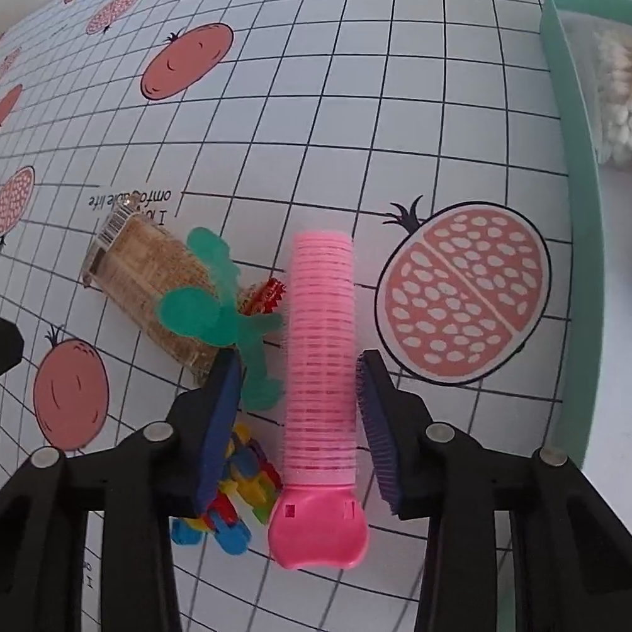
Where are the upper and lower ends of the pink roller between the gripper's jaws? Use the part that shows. (x=323, y=231) and (x=314, y=569)
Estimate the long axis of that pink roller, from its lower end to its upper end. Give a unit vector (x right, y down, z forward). [0.02, -0.95, 0.31]
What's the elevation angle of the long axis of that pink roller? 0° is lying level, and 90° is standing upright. 9 degrees
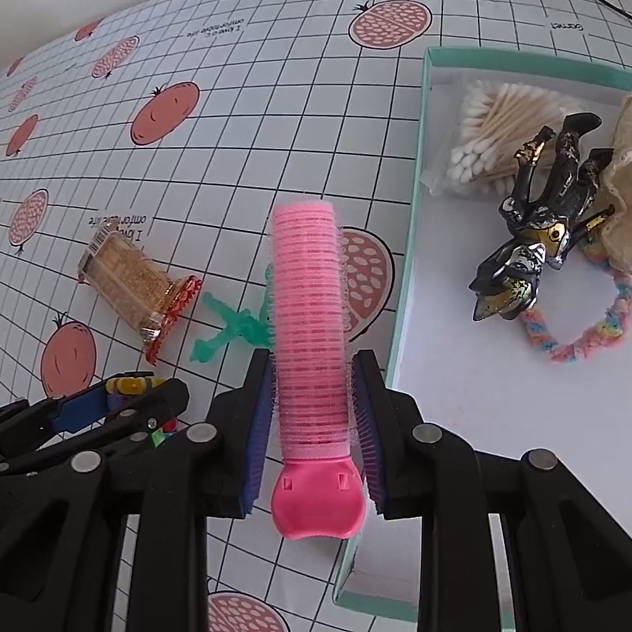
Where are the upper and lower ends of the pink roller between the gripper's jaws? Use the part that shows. (x=302, y=202) and (x=320, y=539)
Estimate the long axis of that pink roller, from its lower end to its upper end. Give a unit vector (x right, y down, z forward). [-0.05, -0.99, 0.10]
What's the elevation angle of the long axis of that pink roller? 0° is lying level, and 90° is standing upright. 7 degrees
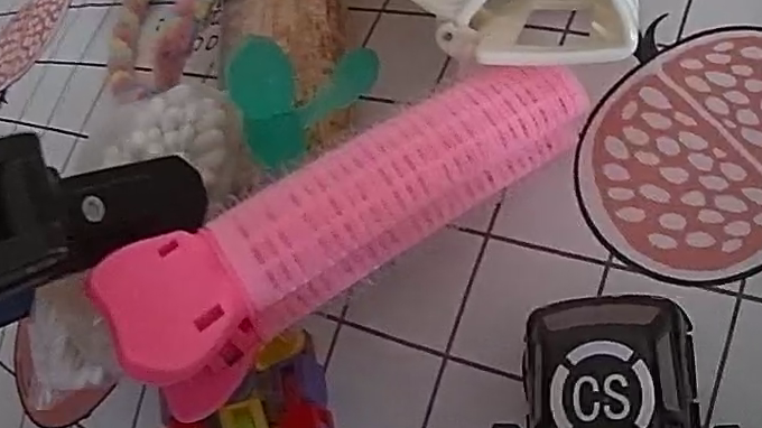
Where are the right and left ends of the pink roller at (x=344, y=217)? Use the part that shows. (x=579, y=79) and (x=122, y=370)
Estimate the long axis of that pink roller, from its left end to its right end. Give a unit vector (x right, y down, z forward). [0.82, -0.50, 0.28]
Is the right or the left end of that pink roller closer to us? left
